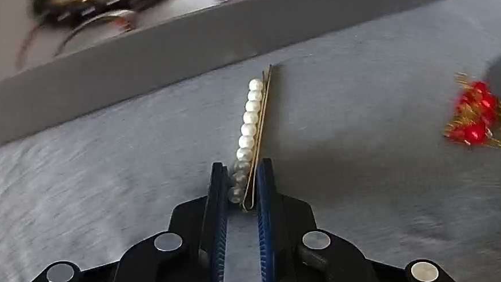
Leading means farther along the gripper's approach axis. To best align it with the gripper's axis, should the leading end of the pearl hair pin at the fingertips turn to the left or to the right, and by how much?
turn it 11 deg left
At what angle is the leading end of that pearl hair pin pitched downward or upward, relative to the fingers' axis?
35 deg up
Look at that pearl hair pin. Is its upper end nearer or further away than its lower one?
further away
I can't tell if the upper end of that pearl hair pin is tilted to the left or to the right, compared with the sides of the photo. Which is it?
right
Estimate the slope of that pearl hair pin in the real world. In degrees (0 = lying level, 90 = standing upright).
0 deg
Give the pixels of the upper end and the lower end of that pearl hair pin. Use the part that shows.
(262, 64) and (237, 209)
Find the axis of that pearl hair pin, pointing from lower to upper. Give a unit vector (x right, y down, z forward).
x=0.14, y=-0.84, z=0.52
